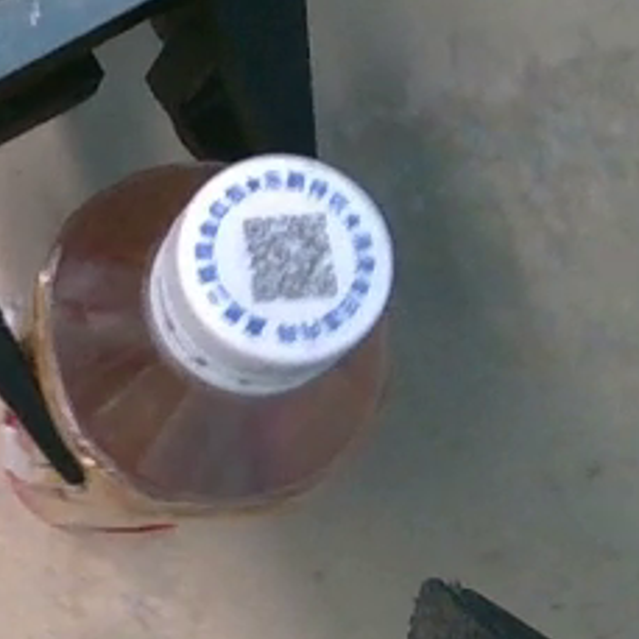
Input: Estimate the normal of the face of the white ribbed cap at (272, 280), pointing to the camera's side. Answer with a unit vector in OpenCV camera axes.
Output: (0.30, -0.15, -0.94)
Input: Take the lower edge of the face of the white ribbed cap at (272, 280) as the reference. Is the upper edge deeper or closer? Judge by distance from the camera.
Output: deeper
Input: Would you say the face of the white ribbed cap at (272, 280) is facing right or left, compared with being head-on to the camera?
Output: right
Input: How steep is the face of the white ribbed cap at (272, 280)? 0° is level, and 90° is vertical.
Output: 7 degrees
